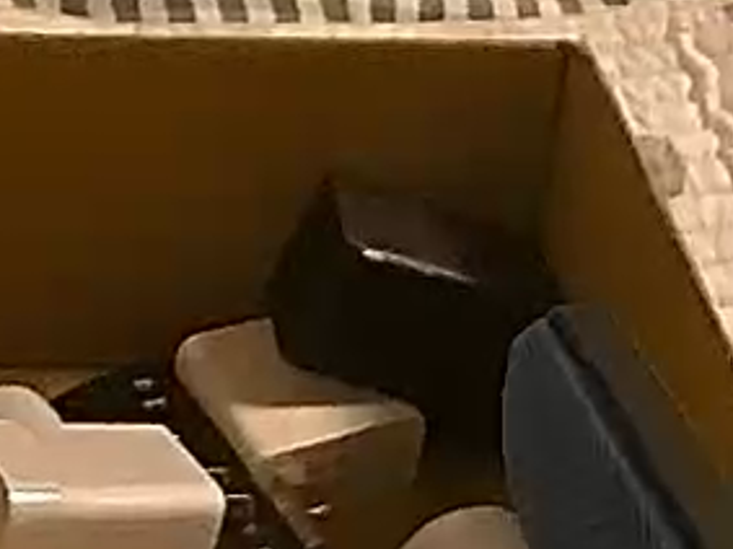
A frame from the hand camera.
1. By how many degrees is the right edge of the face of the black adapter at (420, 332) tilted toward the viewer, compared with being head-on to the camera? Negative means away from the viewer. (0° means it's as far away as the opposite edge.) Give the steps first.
Normal (right, down, forward): x=0.14, y=0.49, z=-0.86
Result: -11
